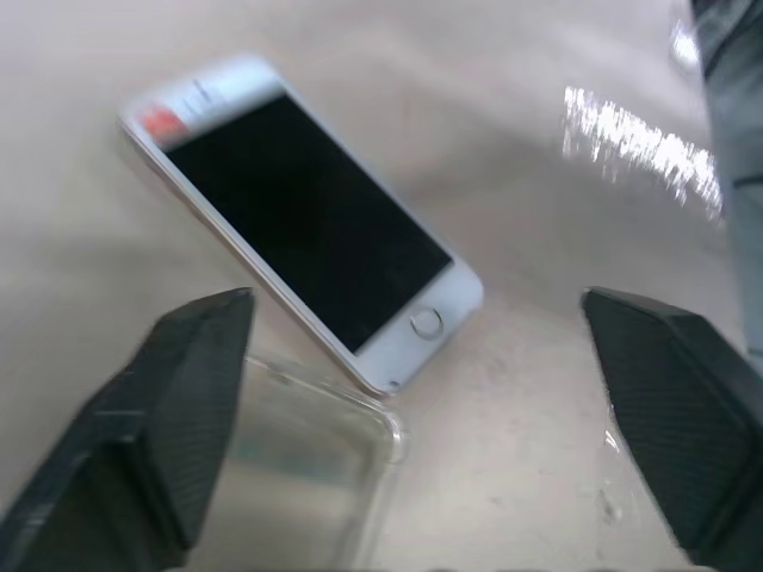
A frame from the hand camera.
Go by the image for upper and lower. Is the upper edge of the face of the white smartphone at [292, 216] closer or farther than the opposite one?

Farther.

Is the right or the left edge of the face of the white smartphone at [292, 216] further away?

The right edge.

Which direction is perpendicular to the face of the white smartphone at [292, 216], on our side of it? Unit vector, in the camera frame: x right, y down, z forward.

[0.28, -0.42, -0.86]

